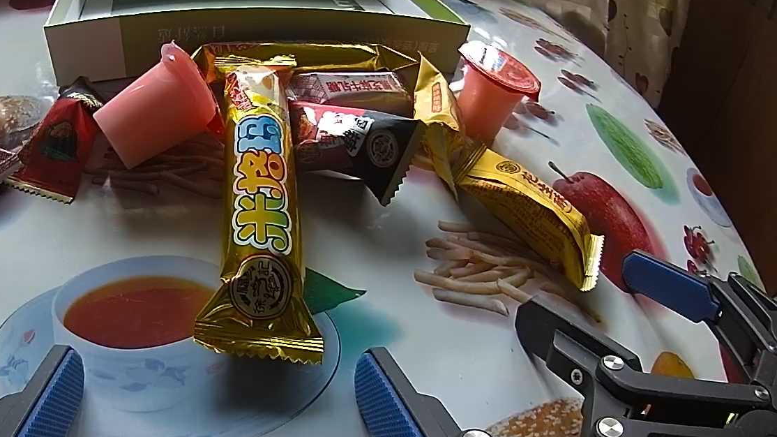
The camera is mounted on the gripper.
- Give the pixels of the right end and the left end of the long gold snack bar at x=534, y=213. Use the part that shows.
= x=598, y=279 and x=465, y=152
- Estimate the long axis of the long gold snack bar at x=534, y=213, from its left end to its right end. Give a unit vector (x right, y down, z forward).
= x=0.73, y=0.64, z=-0.24
